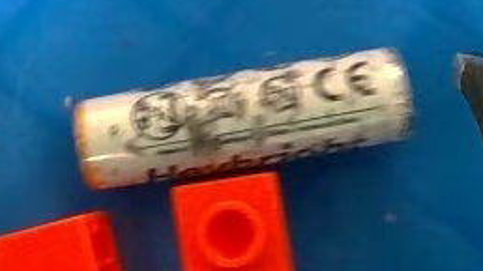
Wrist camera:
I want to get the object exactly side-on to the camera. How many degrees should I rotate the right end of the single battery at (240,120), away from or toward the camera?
Turn it toward the camera by 3°.

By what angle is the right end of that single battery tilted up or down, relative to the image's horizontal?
Up by 10°.

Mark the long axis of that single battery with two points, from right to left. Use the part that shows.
(411,91) and (76,148)

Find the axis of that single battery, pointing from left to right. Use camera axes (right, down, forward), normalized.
(0.98, -0.17, 0.04)

